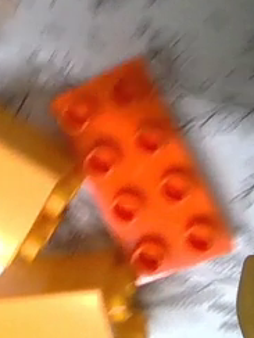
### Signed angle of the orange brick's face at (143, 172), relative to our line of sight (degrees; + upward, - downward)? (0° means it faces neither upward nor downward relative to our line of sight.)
-7

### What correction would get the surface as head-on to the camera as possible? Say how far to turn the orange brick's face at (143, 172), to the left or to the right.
Turn it 2° left

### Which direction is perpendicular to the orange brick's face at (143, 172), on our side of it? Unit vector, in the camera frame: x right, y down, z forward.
[0.00, 0.12, -0.99]

